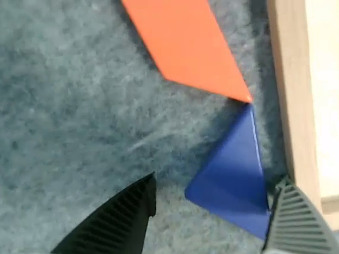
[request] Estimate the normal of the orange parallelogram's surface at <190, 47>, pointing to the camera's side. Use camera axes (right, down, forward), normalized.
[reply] (-0.06, 0.25, -0.97)
